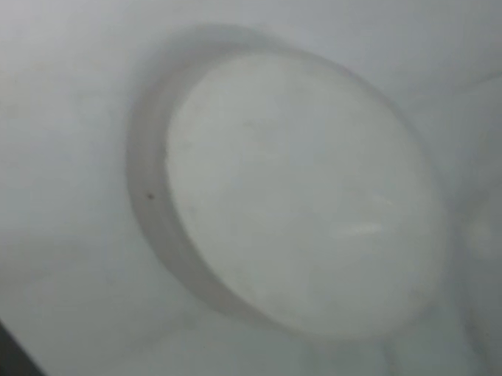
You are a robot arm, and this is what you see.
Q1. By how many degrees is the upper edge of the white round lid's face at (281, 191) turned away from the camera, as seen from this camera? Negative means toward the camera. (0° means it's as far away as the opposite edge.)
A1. 5

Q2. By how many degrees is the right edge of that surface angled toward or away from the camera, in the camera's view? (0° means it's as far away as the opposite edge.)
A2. 40 deg away

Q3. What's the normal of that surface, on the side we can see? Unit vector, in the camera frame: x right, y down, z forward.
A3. (0.61, -0.07, -0.79)

